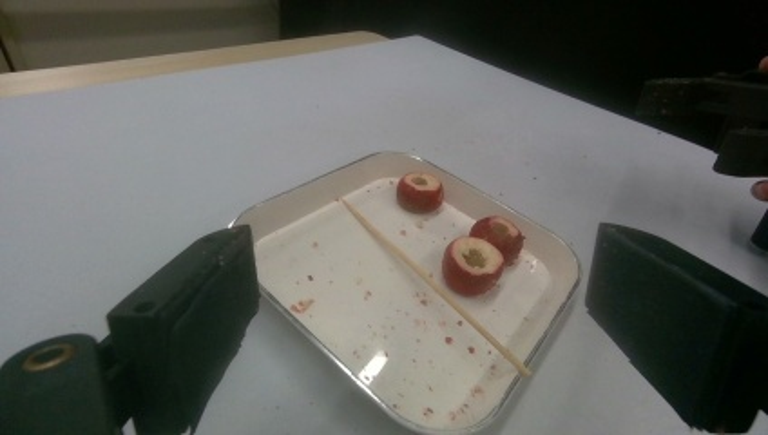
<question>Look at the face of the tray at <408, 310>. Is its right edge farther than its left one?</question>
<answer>Yes</answer>
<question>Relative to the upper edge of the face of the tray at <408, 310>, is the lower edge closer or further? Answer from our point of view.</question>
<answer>Closer</answer>
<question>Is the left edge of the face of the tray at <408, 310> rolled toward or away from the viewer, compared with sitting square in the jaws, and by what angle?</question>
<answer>9° toward the viewer</answer>
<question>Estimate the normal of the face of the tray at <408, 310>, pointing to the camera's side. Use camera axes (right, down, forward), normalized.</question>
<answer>x=0.16, y=-0.76, z=-0.63</answer>
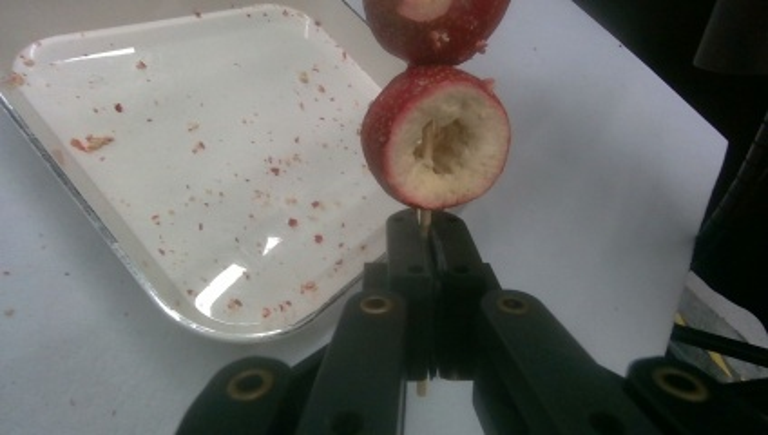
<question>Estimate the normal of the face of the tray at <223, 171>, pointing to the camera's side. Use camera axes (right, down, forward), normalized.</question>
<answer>x=0.39, y=-0.49, z=-0.78</answer>
